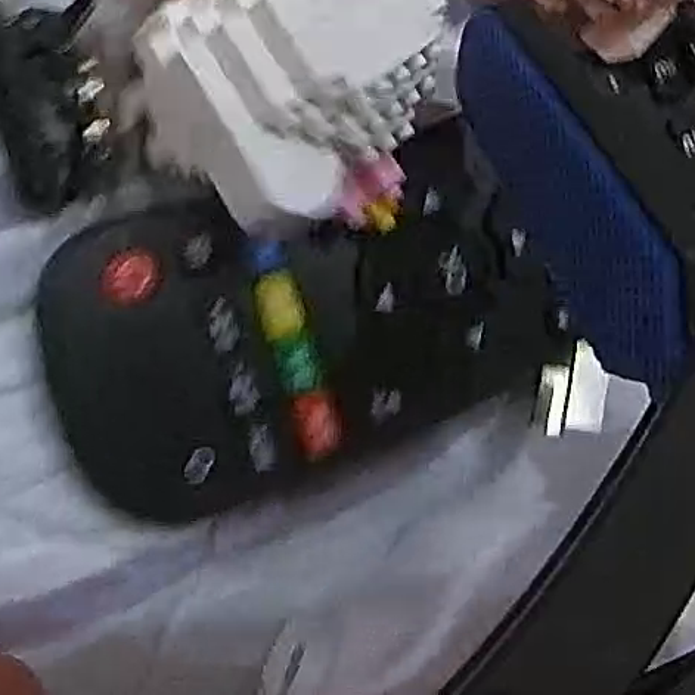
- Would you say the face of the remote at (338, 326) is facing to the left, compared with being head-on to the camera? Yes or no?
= No
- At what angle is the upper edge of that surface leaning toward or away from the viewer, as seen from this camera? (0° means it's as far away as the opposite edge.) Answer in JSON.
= {"direction": "toward", "degrees": 6}
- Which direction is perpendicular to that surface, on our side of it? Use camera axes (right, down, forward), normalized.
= (0.32, 0.12, -0.94)
